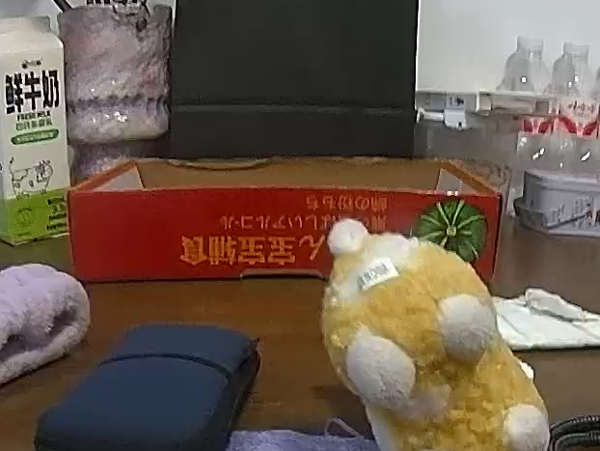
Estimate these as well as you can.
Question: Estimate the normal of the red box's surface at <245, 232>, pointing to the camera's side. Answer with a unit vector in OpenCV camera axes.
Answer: (0.00, 0.23, -0.97)

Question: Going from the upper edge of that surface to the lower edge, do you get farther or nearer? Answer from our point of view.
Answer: farther

